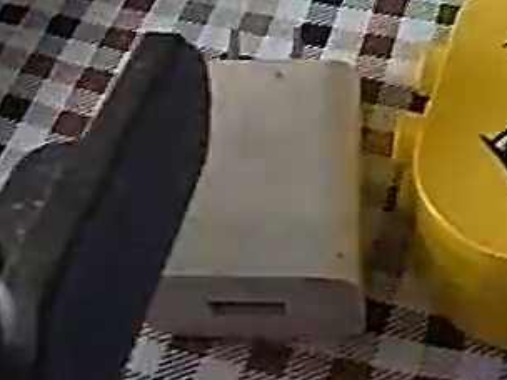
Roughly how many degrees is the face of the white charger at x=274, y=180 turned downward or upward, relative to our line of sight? 36° up
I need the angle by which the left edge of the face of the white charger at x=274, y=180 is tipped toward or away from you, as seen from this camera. 8° away
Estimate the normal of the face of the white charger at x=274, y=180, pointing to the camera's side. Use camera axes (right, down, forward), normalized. (-0.12, -0.57, -0.81)
